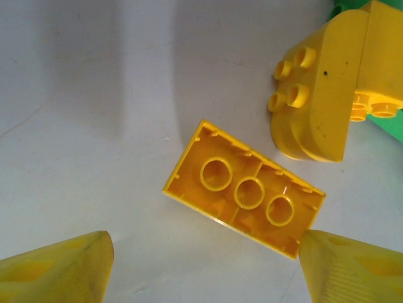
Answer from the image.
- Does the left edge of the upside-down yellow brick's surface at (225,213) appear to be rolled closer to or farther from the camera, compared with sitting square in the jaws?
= Closer to the camera
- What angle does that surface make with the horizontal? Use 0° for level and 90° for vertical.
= 0°
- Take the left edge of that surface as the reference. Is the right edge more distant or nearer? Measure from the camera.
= More distant
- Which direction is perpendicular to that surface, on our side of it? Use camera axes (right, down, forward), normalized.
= (0.22, 0.01, -0.98)
